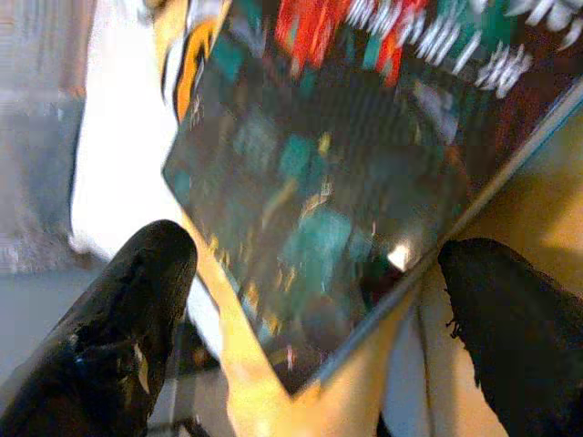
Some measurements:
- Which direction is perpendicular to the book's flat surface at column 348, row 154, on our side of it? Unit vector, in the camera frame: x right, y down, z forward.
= [-0.75, 0.04, -0.66]
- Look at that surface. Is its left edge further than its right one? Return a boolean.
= True
